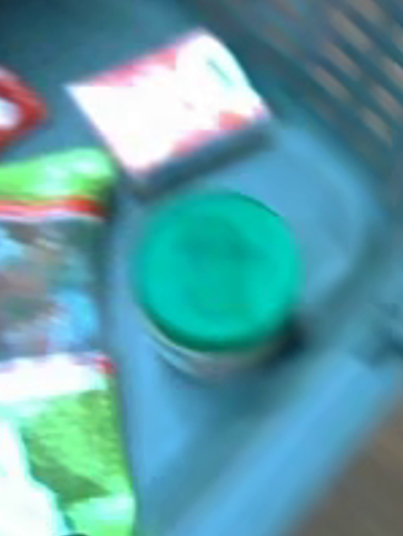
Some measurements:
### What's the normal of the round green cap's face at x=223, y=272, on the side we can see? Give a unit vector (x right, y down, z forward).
[-0.07, -0.31, -0.95]

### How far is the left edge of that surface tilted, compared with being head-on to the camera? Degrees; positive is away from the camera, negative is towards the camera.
3

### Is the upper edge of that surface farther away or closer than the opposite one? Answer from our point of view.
Farther away.

